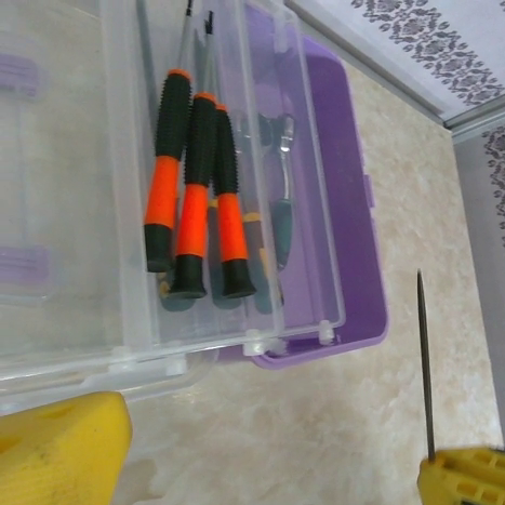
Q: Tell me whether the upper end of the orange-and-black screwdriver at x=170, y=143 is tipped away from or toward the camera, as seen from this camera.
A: away
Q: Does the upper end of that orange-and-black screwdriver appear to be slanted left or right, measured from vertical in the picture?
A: right
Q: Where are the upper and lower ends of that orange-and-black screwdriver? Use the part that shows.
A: x=191, y=0 and x=151, y=272
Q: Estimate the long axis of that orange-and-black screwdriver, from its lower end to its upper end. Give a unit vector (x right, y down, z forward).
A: [0.06, -0.94, 0.34]
